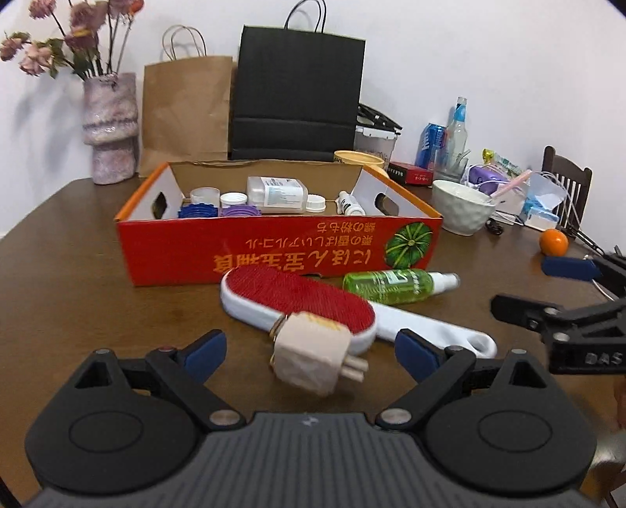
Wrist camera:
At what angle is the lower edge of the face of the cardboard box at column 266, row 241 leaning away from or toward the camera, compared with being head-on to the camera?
31° away from the camera.
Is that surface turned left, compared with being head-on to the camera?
No.
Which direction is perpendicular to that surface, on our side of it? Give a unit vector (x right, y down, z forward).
x=0.25, y=0.54, z=-0.80
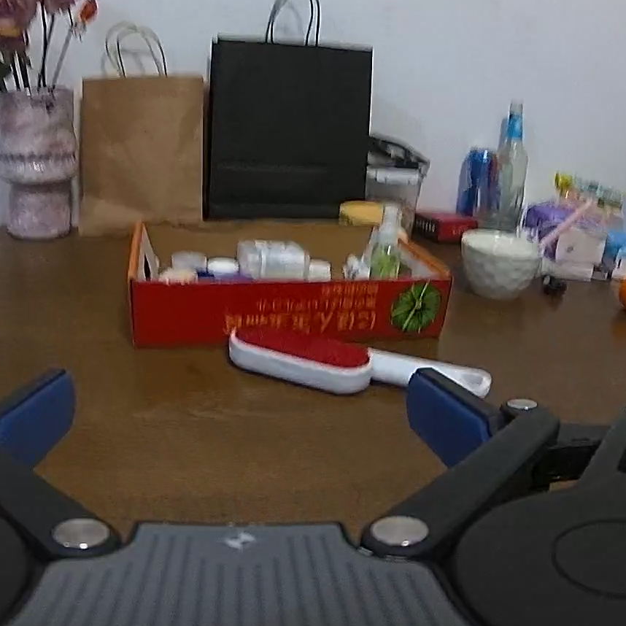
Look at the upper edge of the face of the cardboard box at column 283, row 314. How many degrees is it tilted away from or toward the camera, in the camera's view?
27° toward the camera.
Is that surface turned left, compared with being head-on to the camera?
No.
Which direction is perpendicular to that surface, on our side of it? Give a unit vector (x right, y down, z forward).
x=0.26, y=0.44, z=-0.86
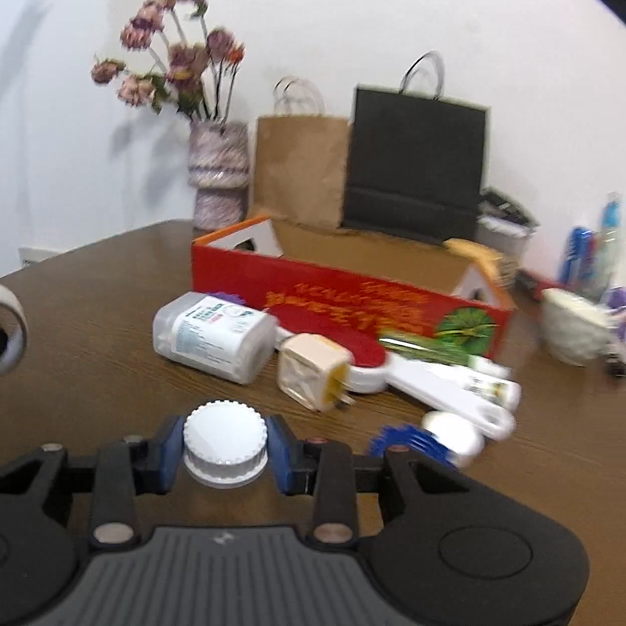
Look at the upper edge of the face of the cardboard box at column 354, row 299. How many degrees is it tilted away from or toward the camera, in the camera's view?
20° toward the camera.
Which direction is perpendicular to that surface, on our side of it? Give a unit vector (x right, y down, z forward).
x=-0.22, y=0.38, z=-0.90
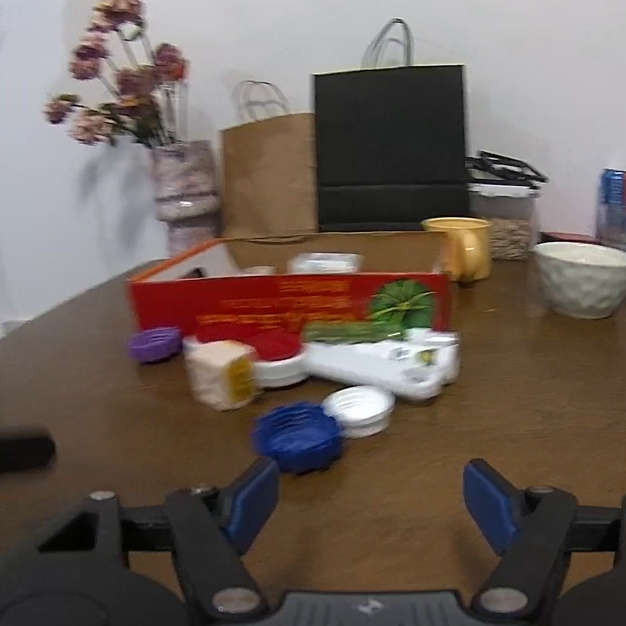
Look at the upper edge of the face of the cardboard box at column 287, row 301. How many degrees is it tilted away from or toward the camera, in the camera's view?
20° toward the camera.
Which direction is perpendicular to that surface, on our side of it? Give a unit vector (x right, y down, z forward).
x=-0.27, y=0.35, z=-0.90
